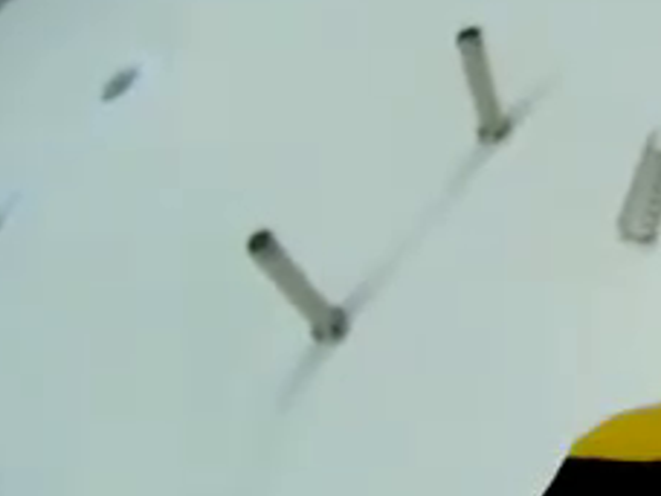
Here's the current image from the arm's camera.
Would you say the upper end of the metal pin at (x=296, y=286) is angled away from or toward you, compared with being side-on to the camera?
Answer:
Toward me.
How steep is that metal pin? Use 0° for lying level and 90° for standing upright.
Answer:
89°.
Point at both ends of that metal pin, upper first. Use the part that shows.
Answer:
(x=253, y=233) and (x=341, y=337)
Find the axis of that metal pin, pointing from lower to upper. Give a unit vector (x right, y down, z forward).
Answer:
(-0.43, -0.56, -0.71)
